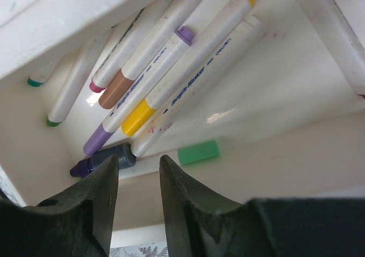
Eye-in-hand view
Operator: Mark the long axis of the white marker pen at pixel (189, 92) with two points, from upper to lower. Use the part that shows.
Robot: (259, 20) and (131, 152)
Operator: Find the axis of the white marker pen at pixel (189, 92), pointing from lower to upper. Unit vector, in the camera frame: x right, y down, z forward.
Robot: x=0.69, y=-0.68, z=-0.26
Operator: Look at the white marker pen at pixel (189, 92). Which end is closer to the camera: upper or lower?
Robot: the upper end
